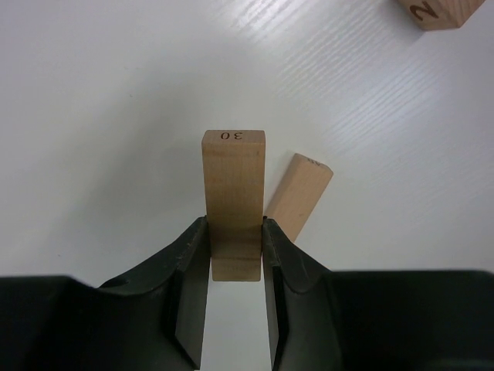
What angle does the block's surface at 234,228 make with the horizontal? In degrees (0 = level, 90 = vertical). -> 9 degrees.
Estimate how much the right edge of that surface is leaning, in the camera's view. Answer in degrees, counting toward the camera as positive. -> 4
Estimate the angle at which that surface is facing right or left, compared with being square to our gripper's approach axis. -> 1 degree left.
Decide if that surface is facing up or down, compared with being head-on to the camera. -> Down.
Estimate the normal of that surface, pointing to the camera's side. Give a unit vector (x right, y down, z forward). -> (-0.01, 0.53, -0.85)
